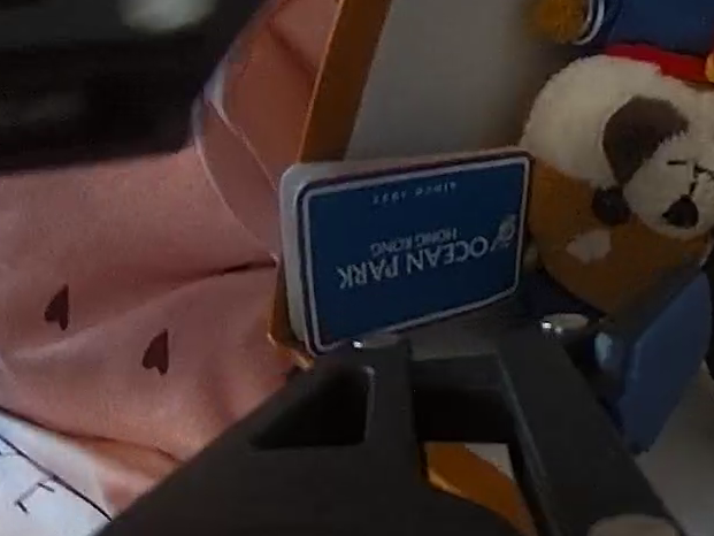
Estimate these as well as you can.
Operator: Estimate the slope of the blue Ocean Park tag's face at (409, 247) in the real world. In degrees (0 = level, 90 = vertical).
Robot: 78°
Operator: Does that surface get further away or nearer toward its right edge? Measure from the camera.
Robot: further away
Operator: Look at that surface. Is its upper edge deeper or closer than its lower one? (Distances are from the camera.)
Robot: closer
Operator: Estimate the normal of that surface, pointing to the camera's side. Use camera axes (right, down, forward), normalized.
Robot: [0.42, 0.37, -0.83]
